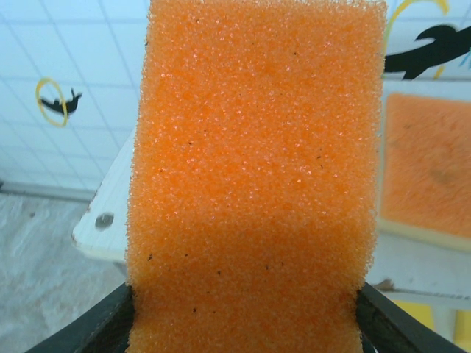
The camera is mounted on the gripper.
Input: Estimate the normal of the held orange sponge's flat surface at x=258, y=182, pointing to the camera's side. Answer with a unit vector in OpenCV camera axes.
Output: (-0.05, -0.09, -0.99)
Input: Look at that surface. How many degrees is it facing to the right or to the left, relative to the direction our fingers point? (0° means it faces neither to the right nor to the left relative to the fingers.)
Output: 2° left.
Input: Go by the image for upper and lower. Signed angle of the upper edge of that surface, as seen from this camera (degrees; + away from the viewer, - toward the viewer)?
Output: 4
